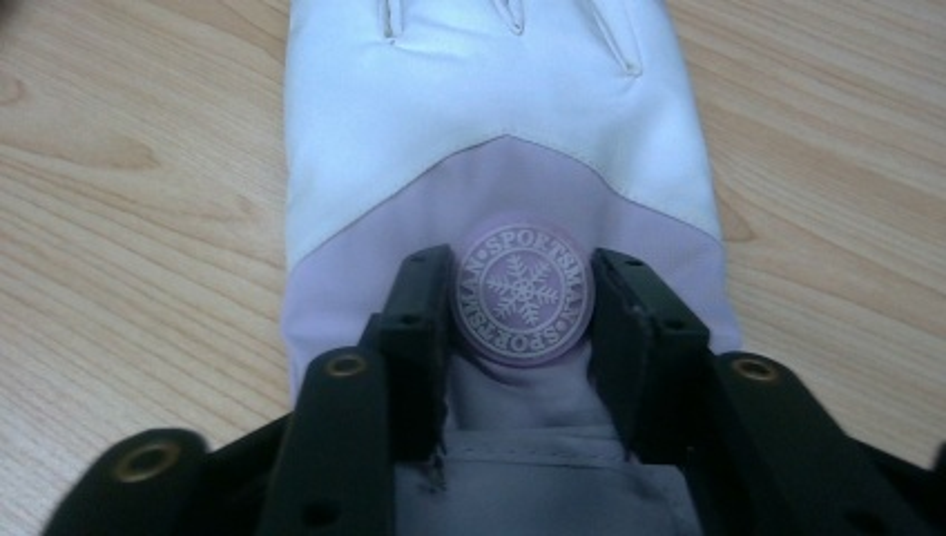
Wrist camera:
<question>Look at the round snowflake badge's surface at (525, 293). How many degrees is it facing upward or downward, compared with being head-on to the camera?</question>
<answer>Upward by 6°</answer>
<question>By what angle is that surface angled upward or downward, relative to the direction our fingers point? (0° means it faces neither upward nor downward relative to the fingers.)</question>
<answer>Upward by 27°</answer>
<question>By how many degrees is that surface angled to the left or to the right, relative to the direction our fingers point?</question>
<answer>To the right by 3°</answer>
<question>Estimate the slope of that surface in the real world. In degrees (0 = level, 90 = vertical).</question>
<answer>15°</answer>
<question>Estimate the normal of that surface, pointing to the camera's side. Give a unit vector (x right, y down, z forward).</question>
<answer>x=0.05, y=-0.15, z=-0.99</answer>
